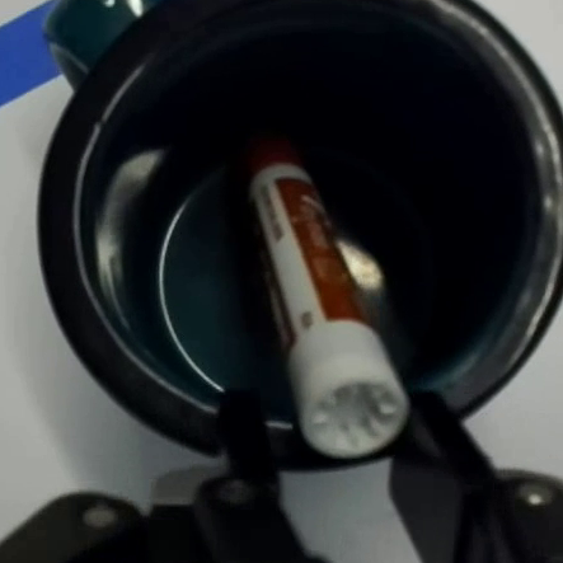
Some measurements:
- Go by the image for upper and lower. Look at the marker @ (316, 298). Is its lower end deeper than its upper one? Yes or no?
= no
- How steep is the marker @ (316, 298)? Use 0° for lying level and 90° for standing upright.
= 44°
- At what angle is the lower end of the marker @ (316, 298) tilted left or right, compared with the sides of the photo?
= right by 18°
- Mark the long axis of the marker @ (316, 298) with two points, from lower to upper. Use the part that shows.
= (369, 458) and (263, 138)
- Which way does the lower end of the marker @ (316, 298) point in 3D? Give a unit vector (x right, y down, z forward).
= [0.16, 0.56, -0.81]
